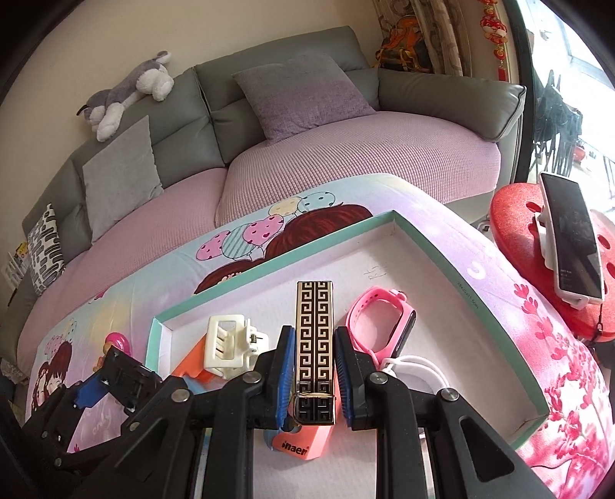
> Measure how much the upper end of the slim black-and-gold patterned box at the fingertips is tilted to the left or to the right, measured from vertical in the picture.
right by 2 degrees
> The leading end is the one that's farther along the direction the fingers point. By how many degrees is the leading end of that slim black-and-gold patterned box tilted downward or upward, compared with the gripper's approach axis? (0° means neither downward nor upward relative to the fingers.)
up by 44 degrees
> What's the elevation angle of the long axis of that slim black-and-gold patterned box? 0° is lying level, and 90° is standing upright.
12 degrees
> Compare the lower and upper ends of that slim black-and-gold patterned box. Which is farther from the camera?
upper
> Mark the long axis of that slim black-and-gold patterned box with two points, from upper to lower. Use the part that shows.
(316, 280) and (312, 428)
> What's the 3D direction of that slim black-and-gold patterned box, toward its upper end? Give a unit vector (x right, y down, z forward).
x=0.04, y=-0.80, z=0.59
